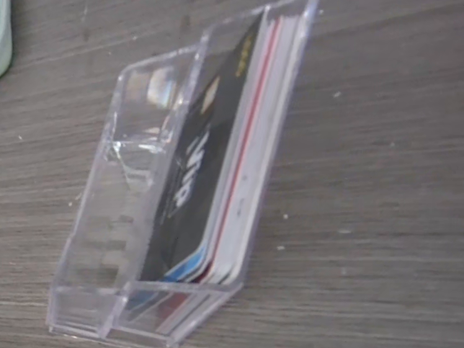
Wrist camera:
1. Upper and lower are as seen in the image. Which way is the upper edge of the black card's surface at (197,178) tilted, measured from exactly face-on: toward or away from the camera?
away
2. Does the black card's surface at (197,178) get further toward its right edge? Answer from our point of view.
no
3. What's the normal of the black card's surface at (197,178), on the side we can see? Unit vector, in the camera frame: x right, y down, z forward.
[-0.81, -0.43, -0.40]
